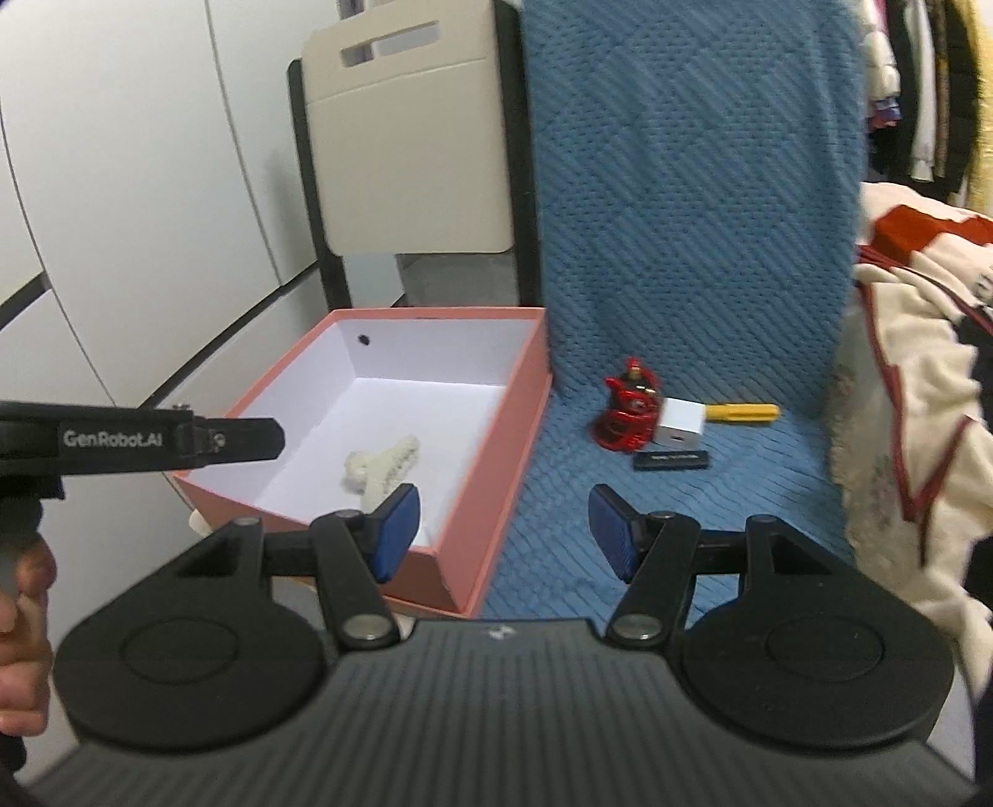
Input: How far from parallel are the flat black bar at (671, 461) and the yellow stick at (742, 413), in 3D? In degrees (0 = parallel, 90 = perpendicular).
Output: 11°
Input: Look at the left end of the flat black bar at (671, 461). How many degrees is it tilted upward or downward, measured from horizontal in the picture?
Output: Downward by 3°
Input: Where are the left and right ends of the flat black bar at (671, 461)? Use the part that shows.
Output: (632, 463) and (710, 458)
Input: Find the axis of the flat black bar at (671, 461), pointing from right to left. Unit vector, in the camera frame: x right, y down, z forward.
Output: (-0.98, 0.04, 0.21)
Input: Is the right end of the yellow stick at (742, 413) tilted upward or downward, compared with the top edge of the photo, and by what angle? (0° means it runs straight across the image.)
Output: Downward by 1°
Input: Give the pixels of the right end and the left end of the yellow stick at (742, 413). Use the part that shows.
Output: (779, 413) and (706, 412)
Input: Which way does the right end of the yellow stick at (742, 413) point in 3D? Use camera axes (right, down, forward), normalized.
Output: (0.92, 0.03, -0.39)
